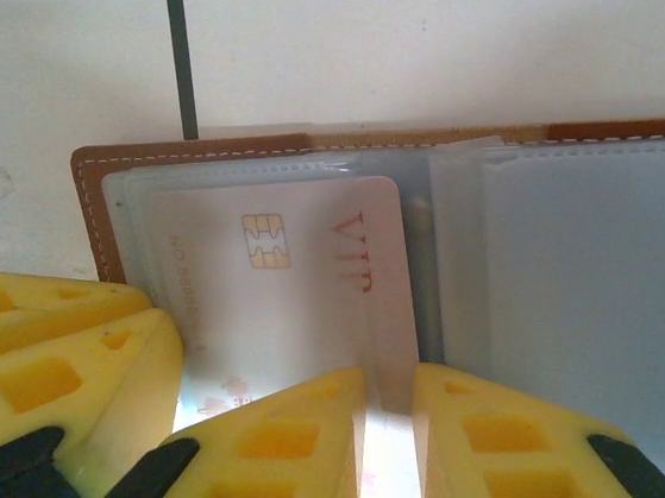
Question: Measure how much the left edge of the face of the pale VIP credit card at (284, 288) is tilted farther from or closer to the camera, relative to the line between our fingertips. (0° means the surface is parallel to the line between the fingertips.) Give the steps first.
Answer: Normal (right, down, forward): [-0.37, 0.33, -0.87]
Line between the fingertips: [0.99, -0.02, -0.12]
Result: farther from the camera by 16 degrees

